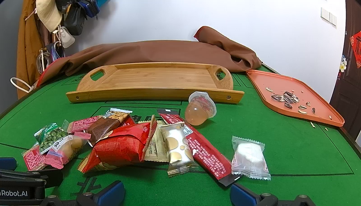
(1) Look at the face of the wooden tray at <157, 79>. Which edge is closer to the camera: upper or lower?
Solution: the lower edge
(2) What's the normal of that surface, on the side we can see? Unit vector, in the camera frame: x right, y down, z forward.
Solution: [0.03, -0.91, -0.42]
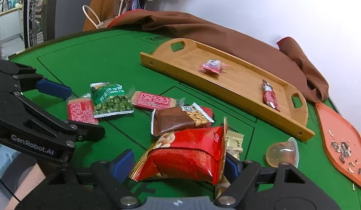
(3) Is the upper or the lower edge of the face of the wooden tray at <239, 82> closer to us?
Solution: the lower edge
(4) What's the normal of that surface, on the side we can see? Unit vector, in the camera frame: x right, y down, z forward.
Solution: [0.22, -0.80, -0.55]
